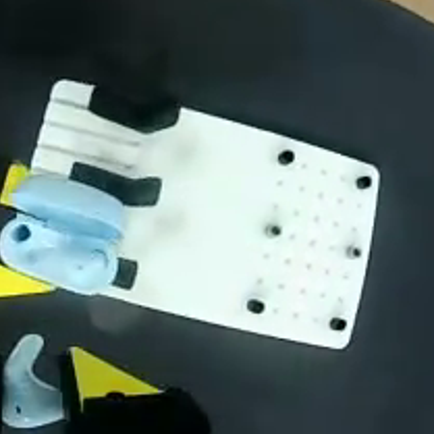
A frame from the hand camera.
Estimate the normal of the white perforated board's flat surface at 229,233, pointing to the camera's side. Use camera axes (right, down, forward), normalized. x=0.24, y=-0.10, z=-0.97
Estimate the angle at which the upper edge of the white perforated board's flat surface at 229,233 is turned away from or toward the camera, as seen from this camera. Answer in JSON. {"direction": "away", "degrees": 4}
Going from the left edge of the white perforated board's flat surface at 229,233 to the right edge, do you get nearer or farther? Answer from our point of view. farther
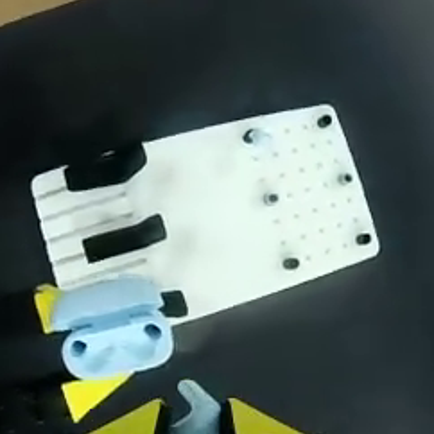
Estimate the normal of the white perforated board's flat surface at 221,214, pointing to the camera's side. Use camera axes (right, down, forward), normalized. x=0.17, y=-0.14, z=-0.97
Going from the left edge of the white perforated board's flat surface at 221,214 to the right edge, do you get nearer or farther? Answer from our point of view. farther
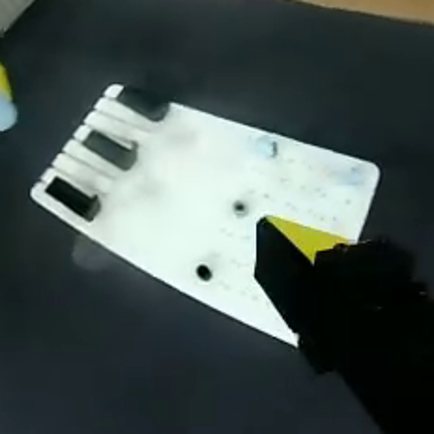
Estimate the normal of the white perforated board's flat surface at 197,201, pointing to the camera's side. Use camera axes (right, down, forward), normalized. x=-0.17, y=-0.36, z=-0.92
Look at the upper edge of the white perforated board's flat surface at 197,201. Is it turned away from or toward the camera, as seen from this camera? away
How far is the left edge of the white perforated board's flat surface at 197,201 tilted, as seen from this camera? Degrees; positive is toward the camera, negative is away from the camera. -13
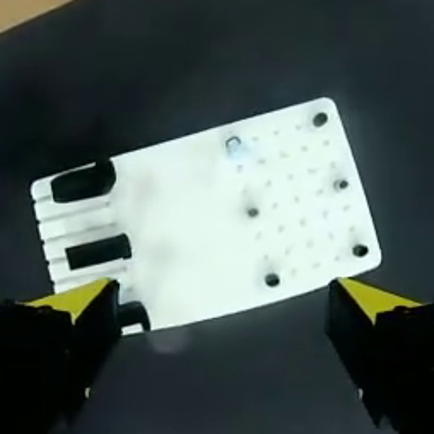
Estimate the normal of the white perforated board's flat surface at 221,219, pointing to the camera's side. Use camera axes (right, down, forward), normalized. x=-0.07, y=0.00, z=-1.00
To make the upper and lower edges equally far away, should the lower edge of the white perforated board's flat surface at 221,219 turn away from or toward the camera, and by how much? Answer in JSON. {"turn": "toward", "degrees": 1}
